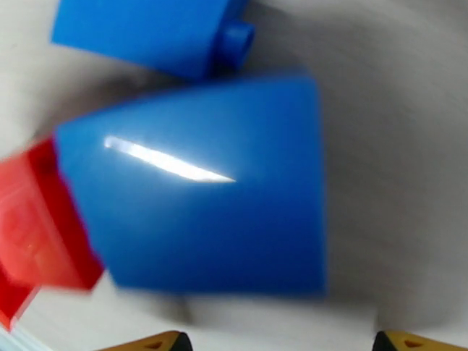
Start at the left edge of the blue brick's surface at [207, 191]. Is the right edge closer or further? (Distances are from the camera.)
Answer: closer
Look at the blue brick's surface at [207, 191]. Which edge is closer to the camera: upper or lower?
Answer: the upper edge
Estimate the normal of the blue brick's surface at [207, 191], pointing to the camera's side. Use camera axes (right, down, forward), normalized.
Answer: (-0.22, 0.38, -0.90)
